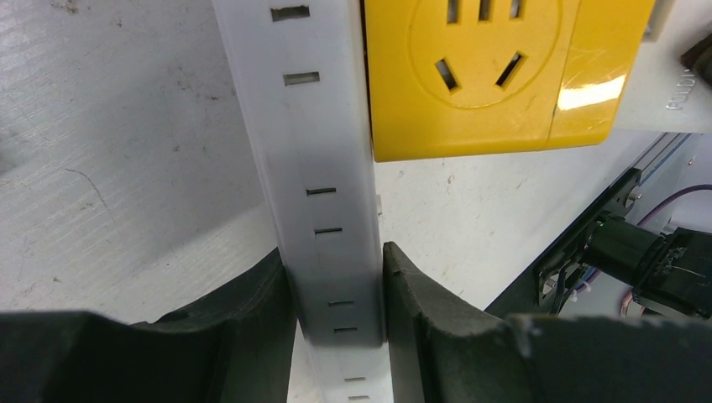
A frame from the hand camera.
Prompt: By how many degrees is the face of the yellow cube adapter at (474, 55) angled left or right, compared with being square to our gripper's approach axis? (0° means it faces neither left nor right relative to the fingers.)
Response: 3° left

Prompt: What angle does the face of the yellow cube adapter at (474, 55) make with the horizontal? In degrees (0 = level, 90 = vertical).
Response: 37°

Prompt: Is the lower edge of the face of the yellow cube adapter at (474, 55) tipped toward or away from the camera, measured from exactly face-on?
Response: Away

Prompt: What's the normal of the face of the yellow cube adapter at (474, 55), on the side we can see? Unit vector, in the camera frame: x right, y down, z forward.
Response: (-0.05, 0.51, -0.86)

